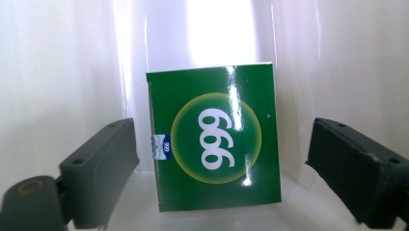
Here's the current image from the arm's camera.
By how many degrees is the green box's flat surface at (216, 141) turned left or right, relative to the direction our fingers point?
2 deg left.
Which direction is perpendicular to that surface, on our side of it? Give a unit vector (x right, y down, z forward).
(-0.03, 0.04, -1.00)
